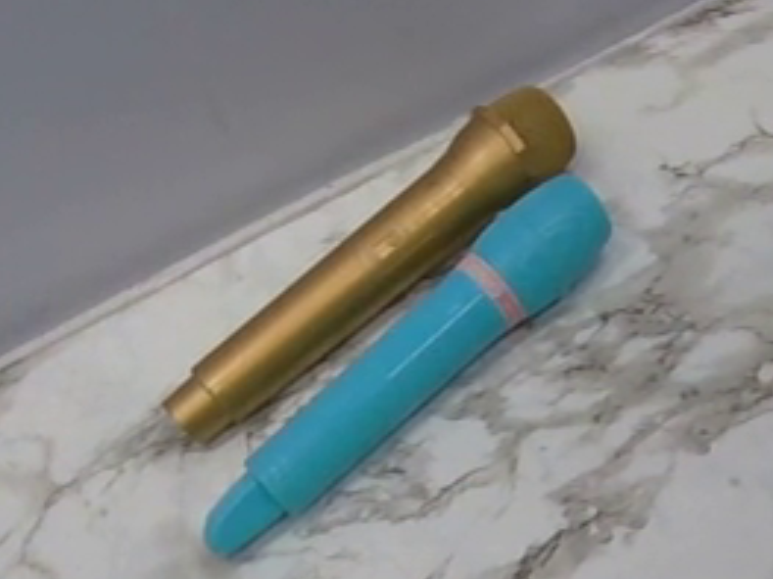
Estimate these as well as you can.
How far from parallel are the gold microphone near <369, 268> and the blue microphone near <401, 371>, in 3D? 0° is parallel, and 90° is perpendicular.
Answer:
3°
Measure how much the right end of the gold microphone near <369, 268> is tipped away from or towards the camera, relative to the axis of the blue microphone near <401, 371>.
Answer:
2° towards
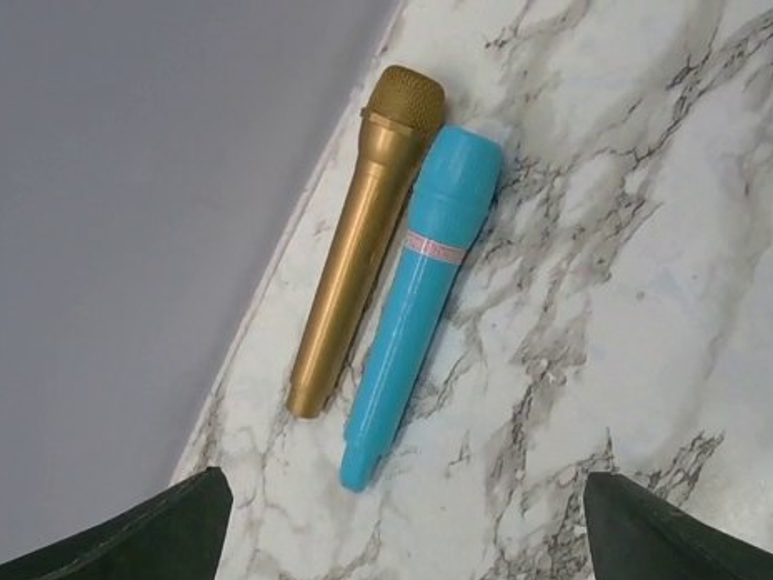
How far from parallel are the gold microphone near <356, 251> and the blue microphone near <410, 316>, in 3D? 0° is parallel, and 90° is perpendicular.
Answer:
5°
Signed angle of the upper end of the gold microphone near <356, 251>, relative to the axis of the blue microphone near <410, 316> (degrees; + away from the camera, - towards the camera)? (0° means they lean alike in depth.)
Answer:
-4
